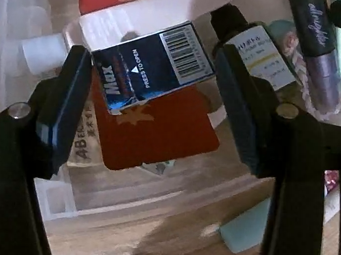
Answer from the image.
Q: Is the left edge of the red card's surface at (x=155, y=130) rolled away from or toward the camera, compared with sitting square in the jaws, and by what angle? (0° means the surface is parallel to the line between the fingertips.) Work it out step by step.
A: Normal (right, down, forward): x=0.15, y=-0.39, z=-0.91
Line between the fingertips: x=1.00, y=-0.01, z=0.06
Result: Toward the camera by 6°
